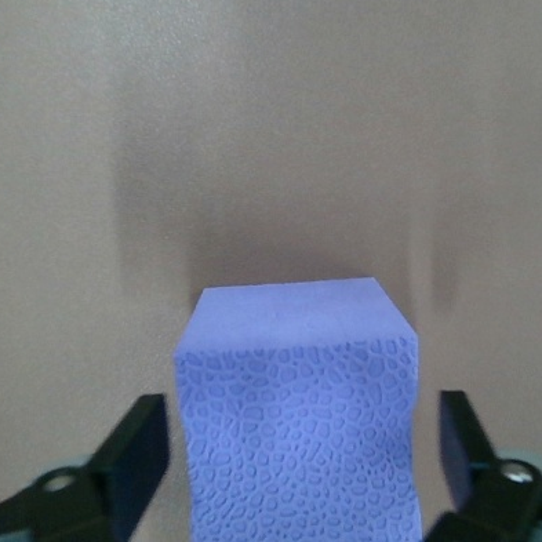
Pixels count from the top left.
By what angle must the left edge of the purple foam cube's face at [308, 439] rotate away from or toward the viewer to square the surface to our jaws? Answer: turn it 4 degrees away from the viewer
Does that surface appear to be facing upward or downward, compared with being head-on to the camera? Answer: down
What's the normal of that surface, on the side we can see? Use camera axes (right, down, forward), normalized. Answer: x=-0.04, y=0.18, z=-0.98
